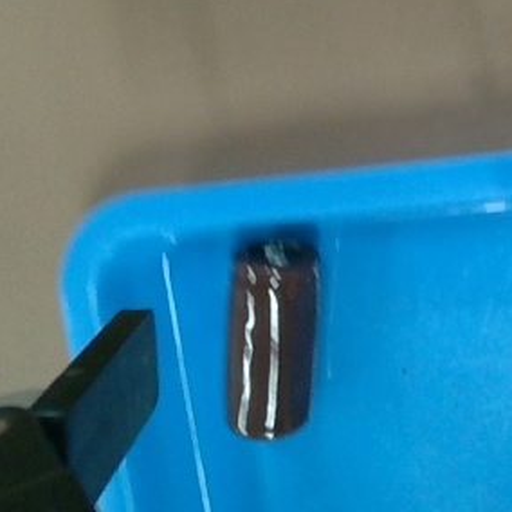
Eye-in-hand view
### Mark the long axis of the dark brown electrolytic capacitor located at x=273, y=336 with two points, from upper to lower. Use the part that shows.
x=279, y=242 and x=268, y=438

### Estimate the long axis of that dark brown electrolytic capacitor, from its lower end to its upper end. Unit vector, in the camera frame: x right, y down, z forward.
[0.03, -0.96, -0.28]

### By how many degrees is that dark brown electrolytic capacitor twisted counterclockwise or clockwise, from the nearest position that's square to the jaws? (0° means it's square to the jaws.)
5° clockwise

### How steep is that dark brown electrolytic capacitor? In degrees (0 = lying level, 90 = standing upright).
3°

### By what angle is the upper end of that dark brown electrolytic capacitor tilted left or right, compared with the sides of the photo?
3° right

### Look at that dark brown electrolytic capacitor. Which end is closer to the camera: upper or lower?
upper

